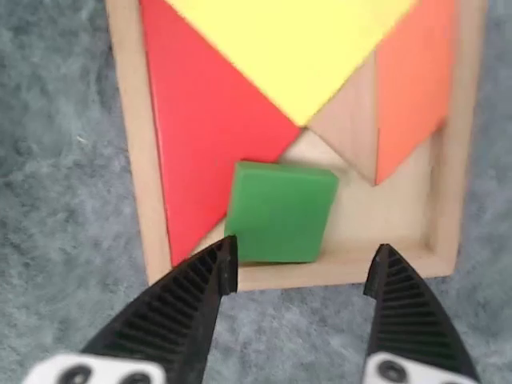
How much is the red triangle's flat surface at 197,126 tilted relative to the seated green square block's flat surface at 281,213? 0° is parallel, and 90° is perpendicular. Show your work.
Normal (right, down, forward): (0.05, 0.30, -0.95)
Other normal: (0.09, 0.38, -0.92)
Result: 5°

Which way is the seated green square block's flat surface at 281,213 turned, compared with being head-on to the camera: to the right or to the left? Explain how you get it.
Normal (right, down, forward): (0.09, 0.38, -0.92)
Result: to the right

